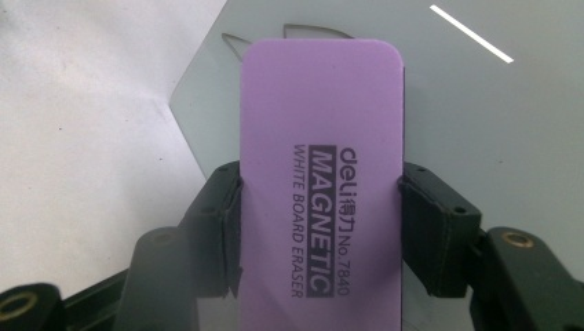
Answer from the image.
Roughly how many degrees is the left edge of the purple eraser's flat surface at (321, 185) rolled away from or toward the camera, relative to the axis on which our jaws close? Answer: 3° away
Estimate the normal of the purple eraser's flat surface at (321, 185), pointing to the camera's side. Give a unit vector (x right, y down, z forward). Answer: [-0.05, -0.04, -1.00]
